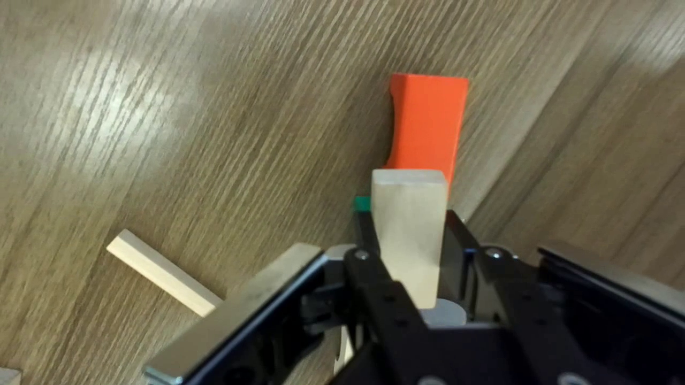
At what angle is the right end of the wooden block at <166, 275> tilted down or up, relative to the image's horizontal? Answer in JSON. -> {"direction": "down", "degrees": 35}
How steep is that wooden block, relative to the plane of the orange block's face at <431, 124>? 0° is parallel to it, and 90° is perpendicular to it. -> 2 deg
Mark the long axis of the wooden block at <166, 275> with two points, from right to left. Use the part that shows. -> <215, 310> and <114, 239>
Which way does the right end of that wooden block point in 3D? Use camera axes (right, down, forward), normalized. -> [0.72, 0.64, 0.26]
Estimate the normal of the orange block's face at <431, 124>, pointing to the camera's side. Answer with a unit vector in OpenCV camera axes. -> [0.07, 0.24, -0.97]
